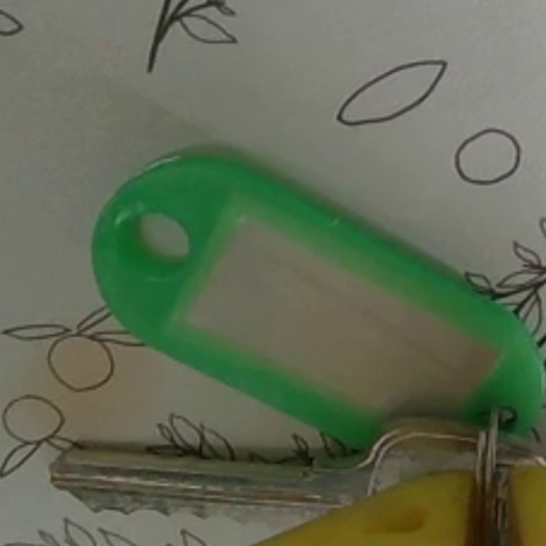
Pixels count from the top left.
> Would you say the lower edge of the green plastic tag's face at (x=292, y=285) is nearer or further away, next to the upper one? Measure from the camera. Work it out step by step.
Normal (right, down, forward): [-0.20, 0.44, -0.88]
Result: further away
